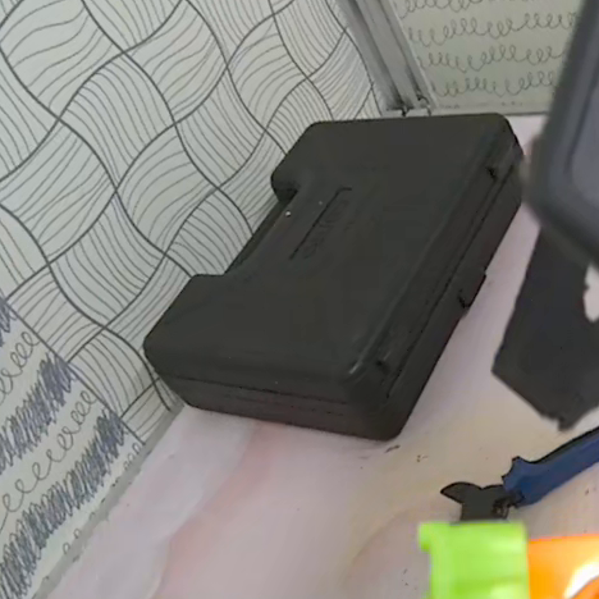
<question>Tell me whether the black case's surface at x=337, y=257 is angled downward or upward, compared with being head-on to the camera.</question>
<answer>Upward.</answer>
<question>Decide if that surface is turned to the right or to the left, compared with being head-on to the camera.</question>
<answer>To the left.</answer>
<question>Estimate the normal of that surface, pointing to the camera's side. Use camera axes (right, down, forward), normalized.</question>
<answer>(-0.47, -0.69, -0.55)</answer>
